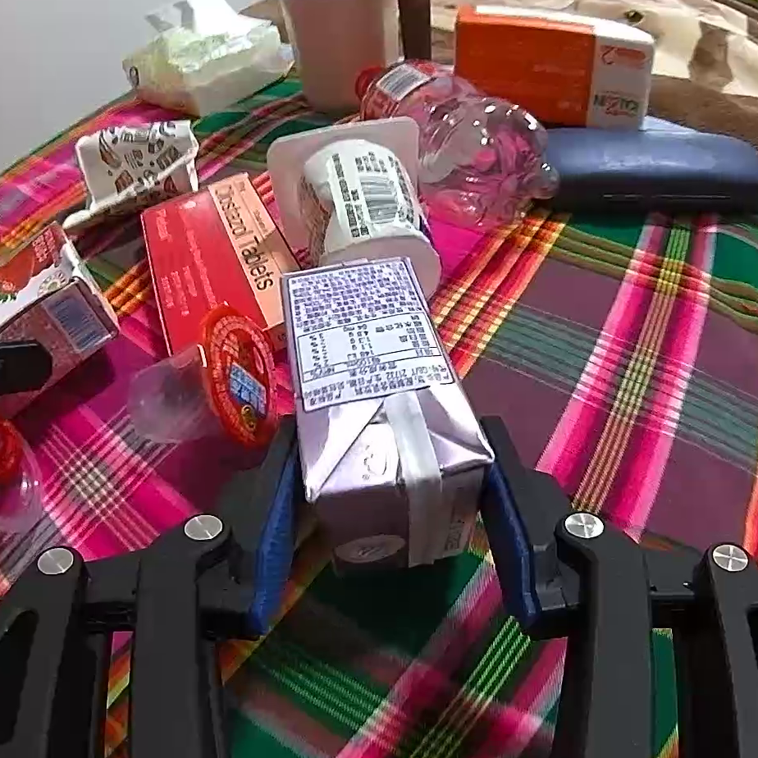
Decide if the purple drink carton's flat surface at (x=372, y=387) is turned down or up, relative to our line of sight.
Up

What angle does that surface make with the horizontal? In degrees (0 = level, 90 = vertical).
3 degrees

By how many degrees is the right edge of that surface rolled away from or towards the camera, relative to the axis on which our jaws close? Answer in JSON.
{"direction": "towards", "degrees": 3}

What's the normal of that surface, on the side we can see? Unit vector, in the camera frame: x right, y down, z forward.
(-0.05, -0.63, -0.78)

